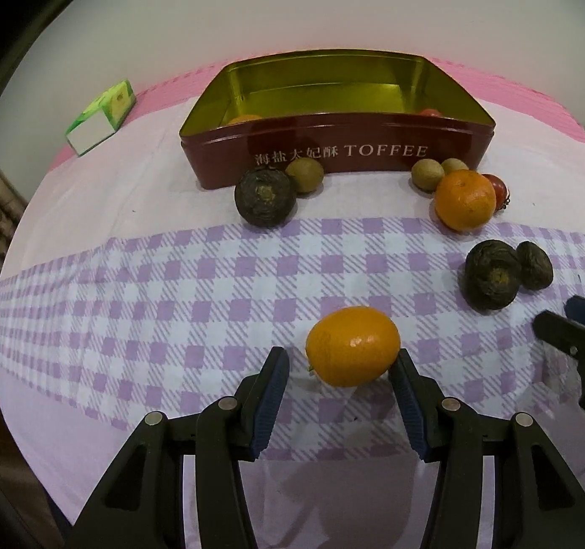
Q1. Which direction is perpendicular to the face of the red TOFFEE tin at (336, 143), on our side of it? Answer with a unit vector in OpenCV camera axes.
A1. (0.04, 0.87, -0.49)

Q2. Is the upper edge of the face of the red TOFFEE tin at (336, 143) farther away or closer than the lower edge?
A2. closer

